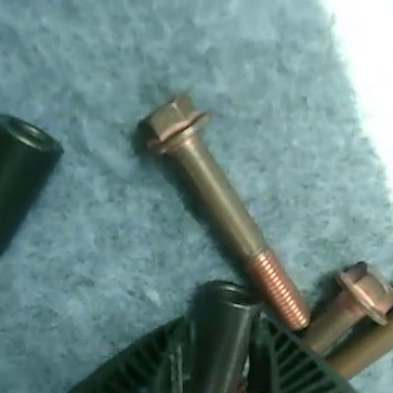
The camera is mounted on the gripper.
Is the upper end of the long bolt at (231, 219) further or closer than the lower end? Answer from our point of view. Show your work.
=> Ends: upper (156, 108); lower (304, 327)
Axis, lower to upper (right, down, forward): (-0.55, -0.80, -0.23)
Result: closer
